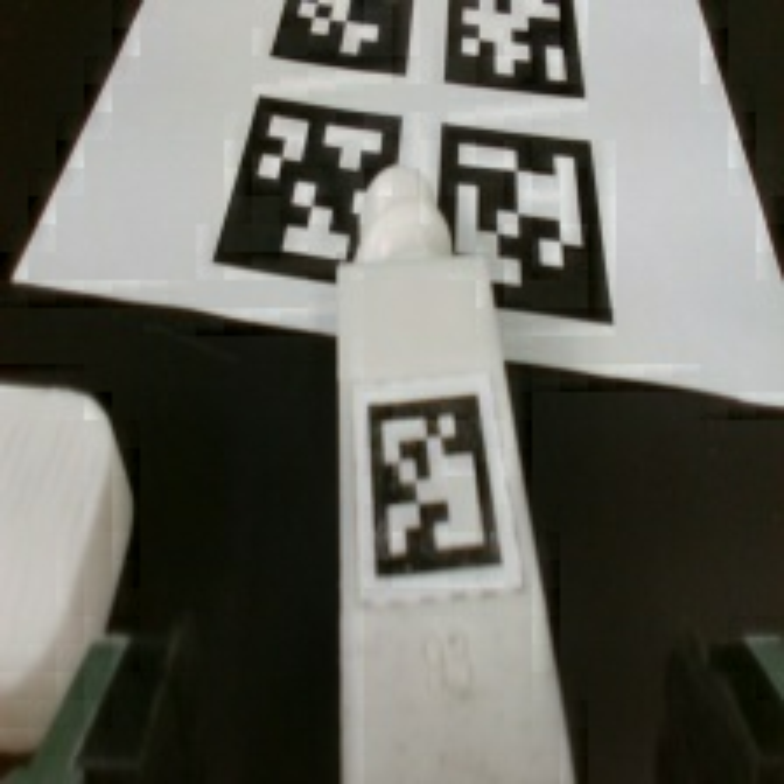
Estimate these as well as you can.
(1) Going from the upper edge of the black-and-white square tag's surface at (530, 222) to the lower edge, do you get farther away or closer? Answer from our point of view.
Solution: closer
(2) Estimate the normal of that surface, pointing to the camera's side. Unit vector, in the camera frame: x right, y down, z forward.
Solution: [0.02, -0.67, -0.74]
